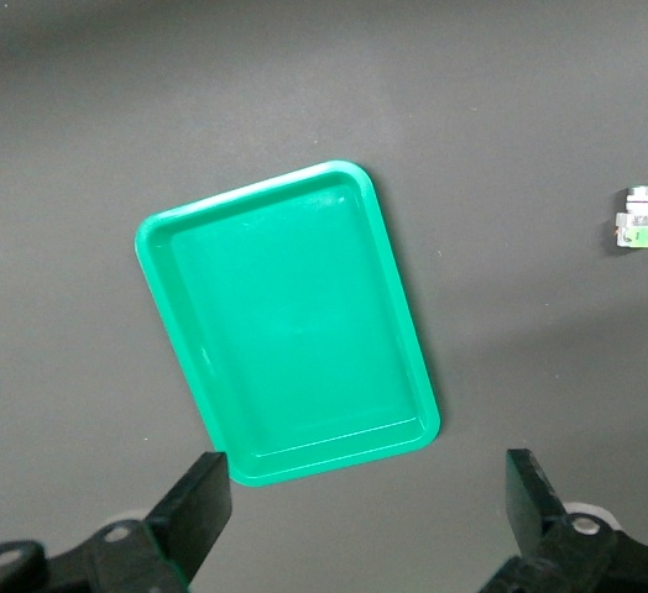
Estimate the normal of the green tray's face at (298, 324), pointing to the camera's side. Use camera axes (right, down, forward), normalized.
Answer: x=-0.19, y=0.22, z=-0.96
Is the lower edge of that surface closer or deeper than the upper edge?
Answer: Deeper
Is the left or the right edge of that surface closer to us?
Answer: Right
